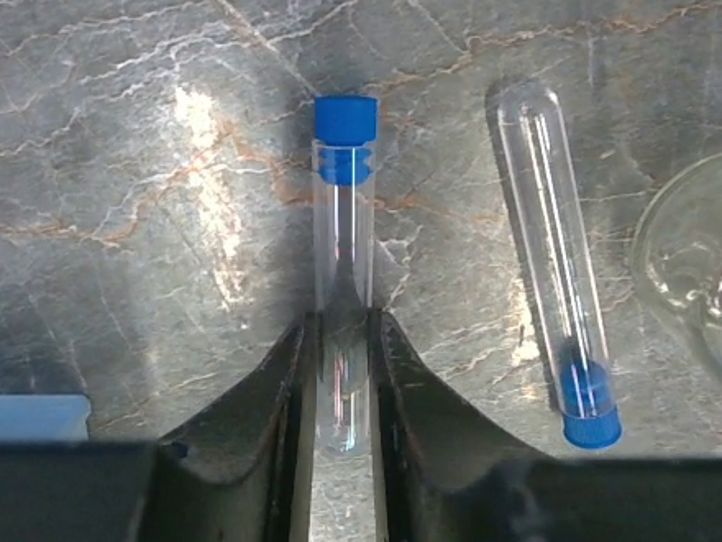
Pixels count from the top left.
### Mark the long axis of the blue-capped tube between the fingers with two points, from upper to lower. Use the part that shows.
x=343, y=96 and x=347, y=452

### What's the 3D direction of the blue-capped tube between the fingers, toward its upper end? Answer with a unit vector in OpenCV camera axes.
[0.00, -0.91, -0.41]

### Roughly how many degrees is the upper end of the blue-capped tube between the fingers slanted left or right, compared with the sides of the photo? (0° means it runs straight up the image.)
1 degree left.

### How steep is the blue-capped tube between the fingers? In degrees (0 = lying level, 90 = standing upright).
3 degrees.

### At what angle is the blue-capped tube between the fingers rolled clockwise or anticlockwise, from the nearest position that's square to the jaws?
0 degrees.

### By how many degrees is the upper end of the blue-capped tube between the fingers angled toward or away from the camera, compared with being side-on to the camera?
26 degrees toward.

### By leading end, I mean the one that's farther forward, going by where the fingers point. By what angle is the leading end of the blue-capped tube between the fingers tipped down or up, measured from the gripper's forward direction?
62 degrees up.

